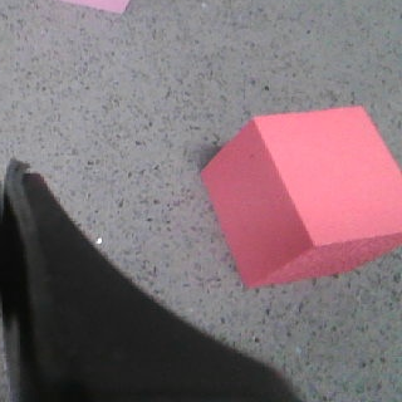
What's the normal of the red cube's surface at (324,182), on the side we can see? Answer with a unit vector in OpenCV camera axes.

x=0.38, y=-0.43, z=-0.82

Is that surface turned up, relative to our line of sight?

Yes

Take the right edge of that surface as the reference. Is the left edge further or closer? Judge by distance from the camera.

Closer

